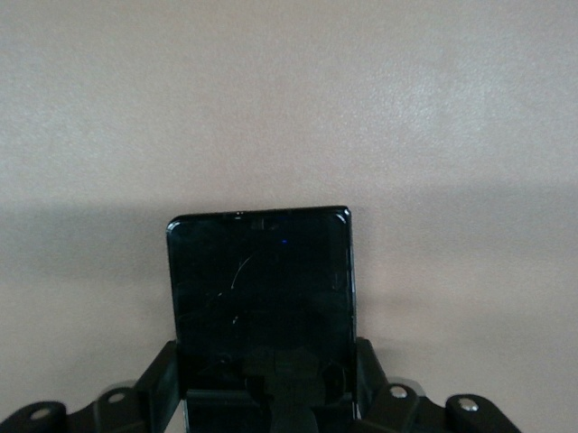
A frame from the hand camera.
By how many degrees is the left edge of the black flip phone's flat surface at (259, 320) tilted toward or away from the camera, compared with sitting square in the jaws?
Away by 2°
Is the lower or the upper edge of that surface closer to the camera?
Upper
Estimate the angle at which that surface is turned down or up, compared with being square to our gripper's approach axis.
Down by 1°
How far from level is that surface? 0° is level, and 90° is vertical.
3°
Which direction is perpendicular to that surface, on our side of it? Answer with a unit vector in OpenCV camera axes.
[-0.04, 0.09, -1.00]
